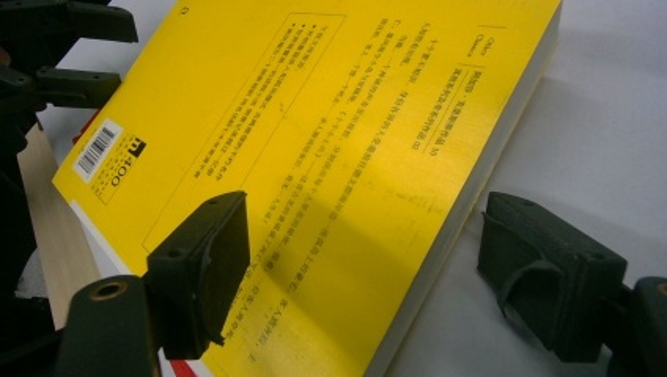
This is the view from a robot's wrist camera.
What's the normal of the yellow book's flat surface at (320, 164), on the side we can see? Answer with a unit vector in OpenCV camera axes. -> [-0.45, -0.33, -0.83]
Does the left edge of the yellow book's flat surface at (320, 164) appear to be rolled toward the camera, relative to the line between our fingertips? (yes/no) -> no
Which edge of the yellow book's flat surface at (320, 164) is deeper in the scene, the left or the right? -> left
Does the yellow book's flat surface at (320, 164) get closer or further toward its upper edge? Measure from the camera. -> further
